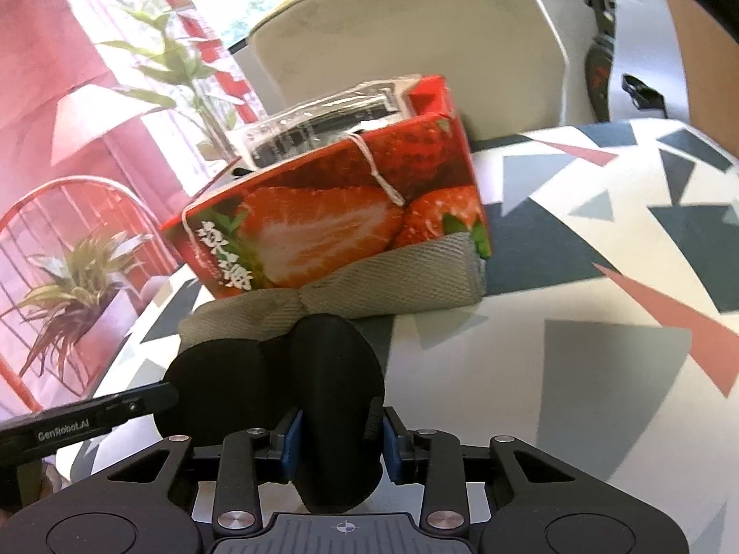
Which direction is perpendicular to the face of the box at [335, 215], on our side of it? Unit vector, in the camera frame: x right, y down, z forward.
x=-0.18, y=0.64, z=-0.75
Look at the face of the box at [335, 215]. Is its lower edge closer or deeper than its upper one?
Deeper.
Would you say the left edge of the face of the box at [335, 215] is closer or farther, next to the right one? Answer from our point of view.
Farther.
